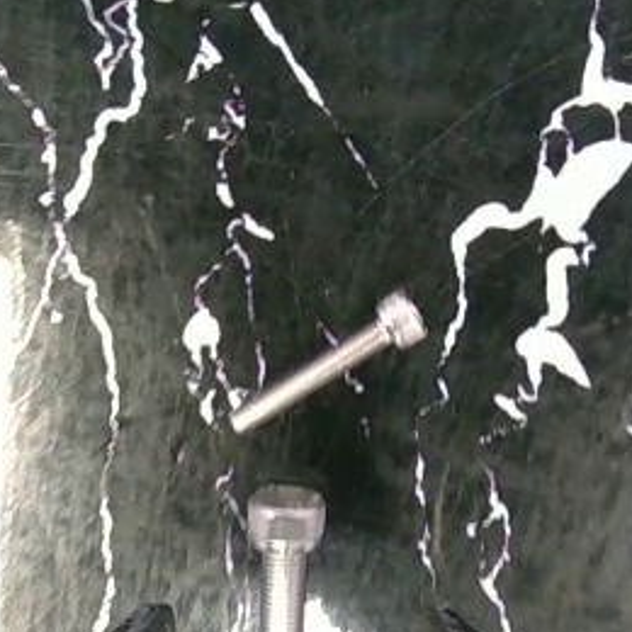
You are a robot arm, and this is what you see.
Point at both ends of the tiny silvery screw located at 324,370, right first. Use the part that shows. 418,312 and 231,426
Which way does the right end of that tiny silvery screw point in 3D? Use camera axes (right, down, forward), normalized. (0.84, -0.52, -0.18)
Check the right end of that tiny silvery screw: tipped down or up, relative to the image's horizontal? up
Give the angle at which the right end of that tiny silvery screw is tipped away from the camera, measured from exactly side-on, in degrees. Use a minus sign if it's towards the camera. -12
